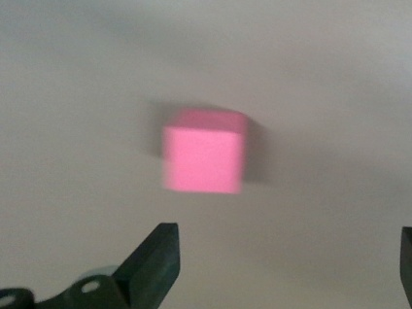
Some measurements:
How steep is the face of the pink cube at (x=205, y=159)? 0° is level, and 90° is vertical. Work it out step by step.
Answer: Normal (right, down, forward): [-0.20, 0.36, -0.91]
Up: [-0.17, 0.38, -0.91]
Result: 2°
